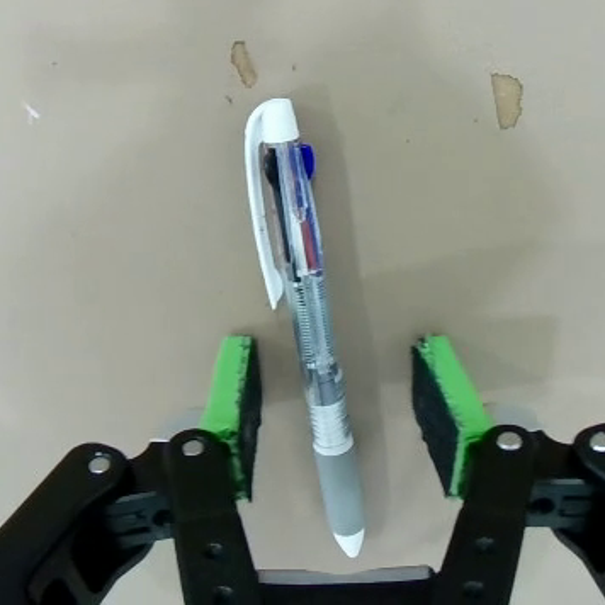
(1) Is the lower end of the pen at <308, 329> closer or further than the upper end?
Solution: further
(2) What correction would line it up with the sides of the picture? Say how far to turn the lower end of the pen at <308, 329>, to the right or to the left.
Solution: turn it 12 degrees left
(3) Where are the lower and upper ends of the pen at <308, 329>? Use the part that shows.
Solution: <359, 555> and <261, 101>
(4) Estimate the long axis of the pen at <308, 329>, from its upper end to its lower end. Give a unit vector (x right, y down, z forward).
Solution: x=0.19, y=0.88, z=0.44
